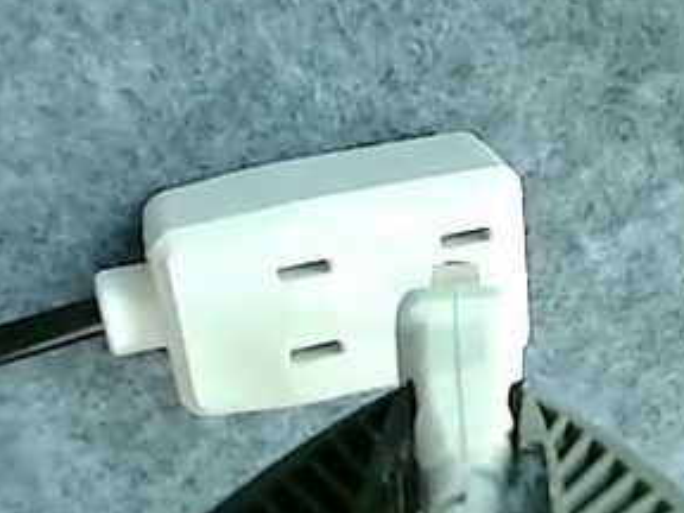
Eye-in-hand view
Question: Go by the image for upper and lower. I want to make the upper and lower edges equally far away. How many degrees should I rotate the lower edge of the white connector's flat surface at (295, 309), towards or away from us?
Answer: Turn it 23 deg towards us.

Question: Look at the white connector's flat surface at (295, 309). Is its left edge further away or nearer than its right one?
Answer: Nearer.

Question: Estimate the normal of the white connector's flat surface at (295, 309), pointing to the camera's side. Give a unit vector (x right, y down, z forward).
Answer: x=0.30, y=0.34, z=-0.89

